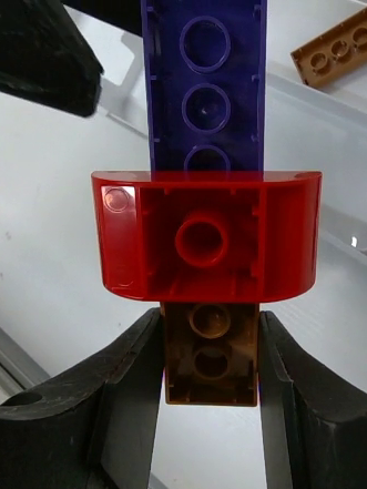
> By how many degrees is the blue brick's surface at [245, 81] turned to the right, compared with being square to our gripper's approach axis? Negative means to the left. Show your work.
Normal (right, down, forward): [-0.25, 0.33, -0.91]
Fingers: [0.07, -0.74, 0.67]
Result: -10
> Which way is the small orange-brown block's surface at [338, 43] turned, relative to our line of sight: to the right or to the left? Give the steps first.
Normal (right, down, forward): [-0.49, 0.02, -0.87]
Result: to the left
